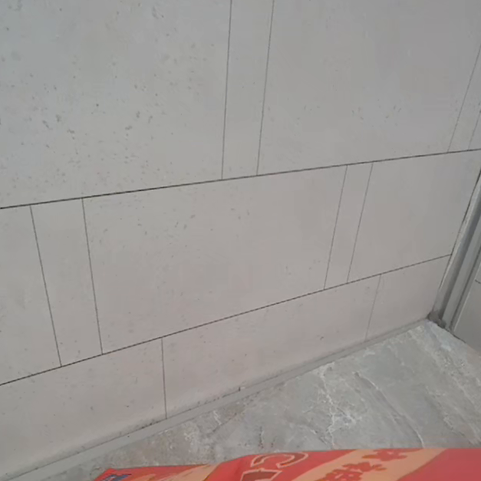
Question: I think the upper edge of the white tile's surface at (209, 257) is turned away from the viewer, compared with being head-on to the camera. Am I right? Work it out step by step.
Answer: Normal (right, down, forward): (0.57, 0.32, -0.75)
Result: No.

